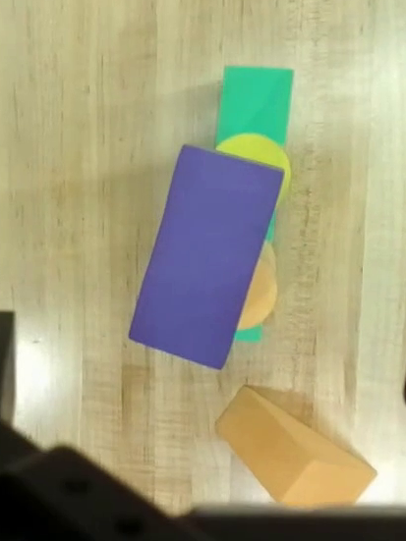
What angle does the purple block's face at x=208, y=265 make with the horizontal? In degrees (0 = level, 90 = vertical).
4 deg

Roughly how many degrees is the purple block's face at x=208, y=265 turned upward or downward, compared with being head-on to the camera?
8 deg down

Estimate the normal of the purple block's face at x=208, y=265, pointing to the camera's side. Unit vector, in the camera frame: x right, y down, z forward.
[-0.03, 0.14, -0.99]

